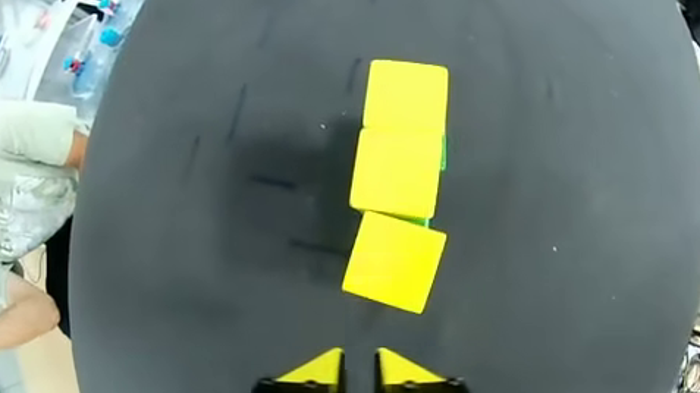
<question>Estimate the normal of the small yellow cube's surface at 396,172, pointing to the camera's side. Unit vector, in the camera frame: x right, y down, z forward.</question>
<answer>x=-0.16, y=-0.11, z=-0.98</answer>
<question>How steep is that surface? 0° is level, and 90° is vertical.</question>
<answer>0°</answer>
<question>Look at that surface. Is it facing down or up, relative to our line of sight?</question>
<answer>Up</answer>
